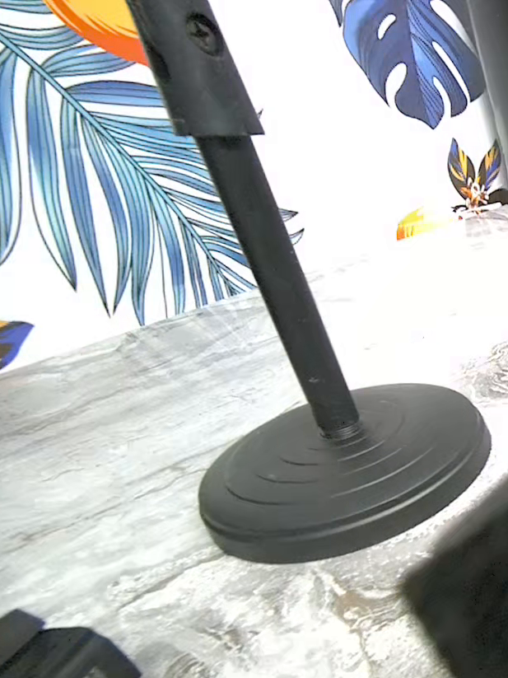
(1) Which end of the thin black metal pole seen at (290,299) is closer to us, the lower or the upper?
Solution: upper
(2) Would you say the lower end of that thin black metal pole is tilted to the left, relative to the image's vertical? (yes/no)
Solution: no
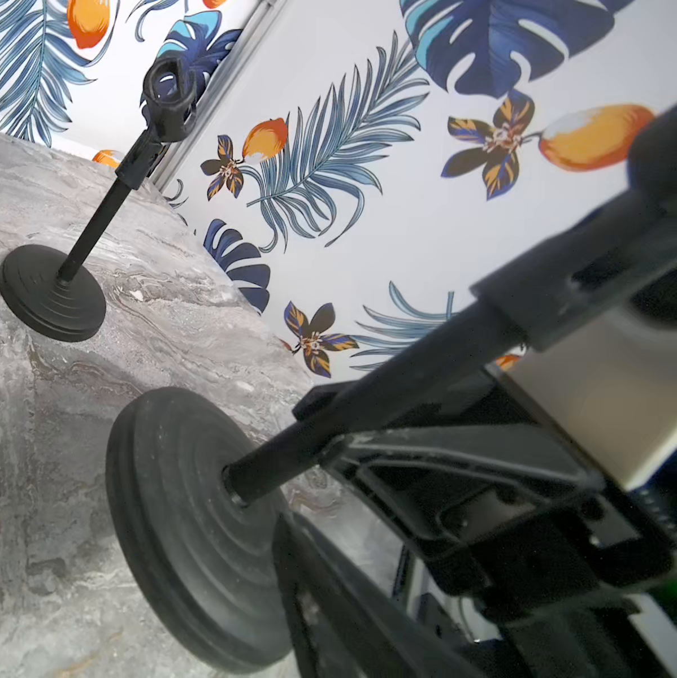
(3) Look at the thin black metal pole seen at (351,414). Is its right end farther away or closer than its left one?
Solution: closer
